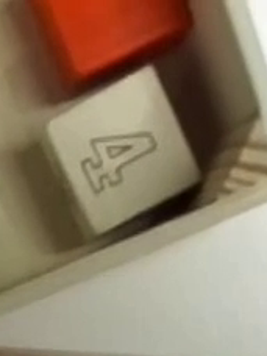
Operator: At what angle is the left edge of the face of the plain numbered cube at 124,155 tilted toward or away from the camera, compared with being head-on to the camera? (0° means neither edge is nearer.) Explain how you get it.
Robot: Normal (right, down, forward): [0.13, -0.07, -0.99]
Result: toward by 7°
